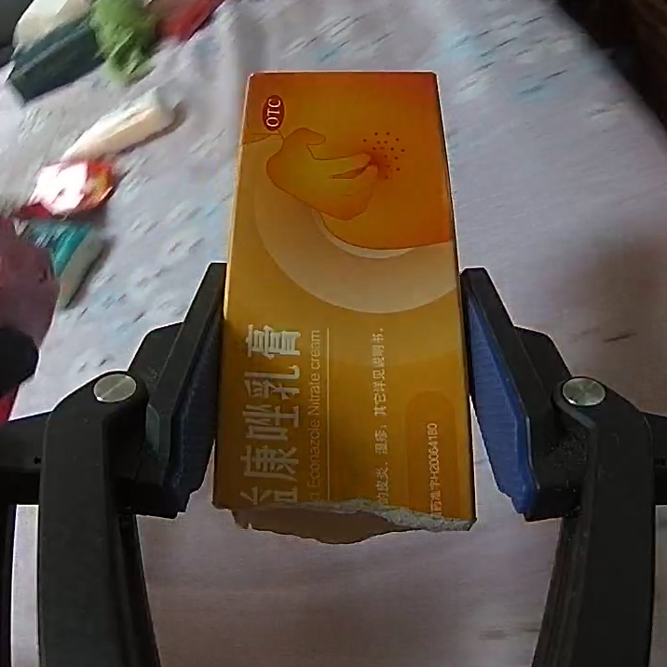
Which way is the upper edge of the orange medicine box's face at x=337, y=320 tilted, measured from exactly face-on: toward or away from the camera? Away.
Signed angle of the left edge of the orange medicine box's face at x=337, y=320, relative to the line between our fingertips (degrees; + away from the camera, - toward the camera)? -1
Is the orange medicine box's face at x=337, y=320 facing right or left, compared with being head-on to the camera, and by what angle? Right by 1°.
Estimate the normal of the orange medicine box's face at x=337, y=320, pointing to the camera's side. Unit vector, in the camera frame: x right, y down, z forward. (0.01, -0.28, -0.96)
